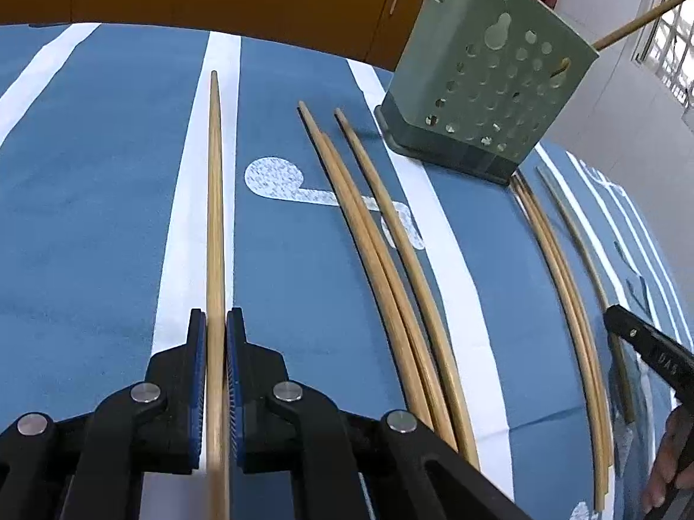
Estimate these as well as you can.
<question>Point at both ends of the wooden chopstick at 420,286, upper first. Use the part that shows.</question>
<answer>336,110 and 470,471</answer>
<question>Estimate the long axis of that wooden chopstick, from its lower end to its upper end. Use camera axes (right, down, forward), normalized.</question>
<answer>x=-0.27, y=-0.82, z=0.50</answer>
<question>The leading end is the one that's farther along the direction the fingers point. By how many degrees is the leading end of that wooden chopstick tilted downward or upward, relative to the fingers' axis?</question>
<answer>Up by 36 degrees.</answer>
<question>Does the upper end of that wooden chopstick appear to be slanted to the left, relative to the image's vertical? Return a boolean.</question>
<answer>True</answer>
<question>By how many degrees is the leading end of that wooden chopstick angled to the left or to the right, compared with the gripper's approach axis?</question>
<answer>Left by 5 degrees.</answer>
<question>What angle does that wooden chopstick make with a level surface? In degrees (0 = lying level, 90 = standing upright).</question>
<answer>0 degrees.</answer>
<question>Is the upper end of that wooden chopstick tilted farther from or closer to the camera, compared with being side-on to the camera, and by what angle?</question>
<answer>Farther by 29 degrees.</answer>
